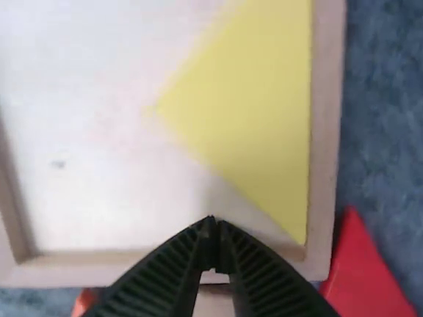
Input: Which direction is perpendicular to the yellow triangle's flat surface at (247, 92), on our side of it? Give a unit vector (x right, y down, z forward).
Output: [-0.17, 0.26, -0.95]
